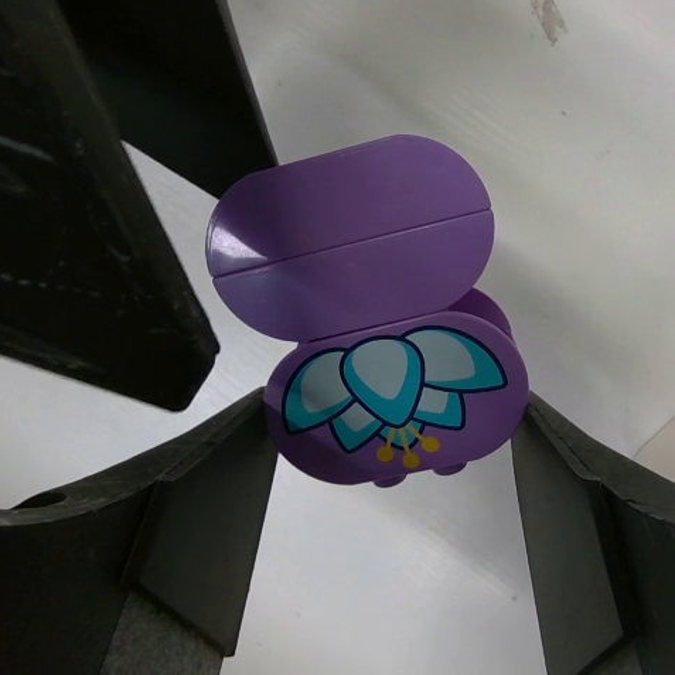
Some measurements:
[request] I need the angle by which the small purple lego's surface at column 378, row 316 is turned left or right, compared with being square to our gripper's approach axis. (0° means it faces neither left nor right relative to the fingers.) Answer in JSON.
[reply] {"direction": "left", "degrees": 3}
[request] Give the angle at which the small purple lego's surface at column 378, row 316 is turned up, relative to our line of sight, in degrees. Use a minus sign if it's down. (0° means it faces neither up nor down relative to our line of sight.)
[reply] -17
